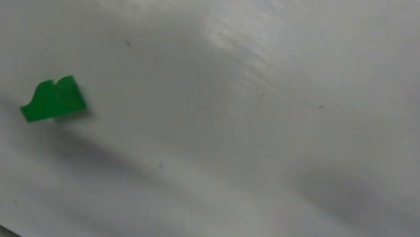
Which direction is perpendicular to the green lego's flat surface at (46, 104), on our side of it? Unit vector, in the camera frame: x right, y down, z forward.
x=-0.41, y=0.24, z=-0.88
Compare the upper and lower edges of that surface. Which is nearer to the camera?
upper
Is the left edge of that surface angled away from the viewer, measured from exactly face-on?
yes
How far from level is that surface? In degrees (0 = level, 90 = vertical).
3 degrees
